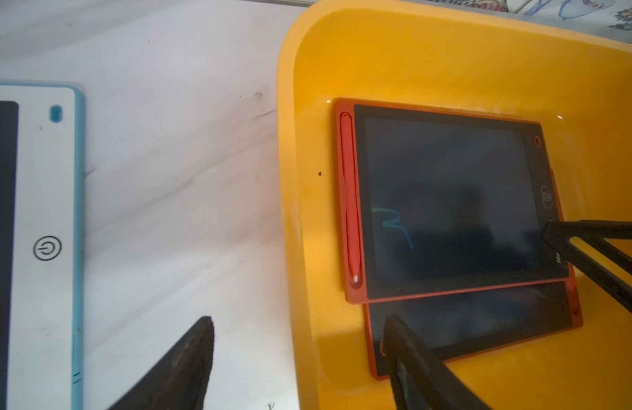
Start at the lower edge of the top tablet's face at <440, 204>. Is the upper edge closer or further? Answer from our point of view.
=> Further
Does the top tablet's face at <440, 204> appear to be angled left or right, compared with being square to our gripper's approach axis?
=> Right
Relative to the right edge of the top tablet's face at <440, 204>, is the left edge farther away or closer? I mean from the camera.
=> Closer
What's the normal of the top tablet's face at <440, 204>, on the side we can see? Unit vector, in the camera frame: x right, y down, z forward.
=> x=0.31, y=-0.12, z=-0.94
